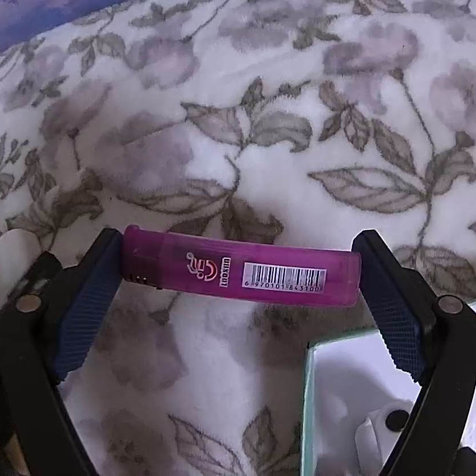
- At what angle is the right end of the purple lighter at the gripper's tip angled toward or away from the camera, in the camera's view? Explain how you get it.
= Ends: right (359, 282); left (117, 251)
Axis, left to right (right, down, forward): x=0.99, y=0.12, z=-0.11
Result: Toward the camera by 6 degrees
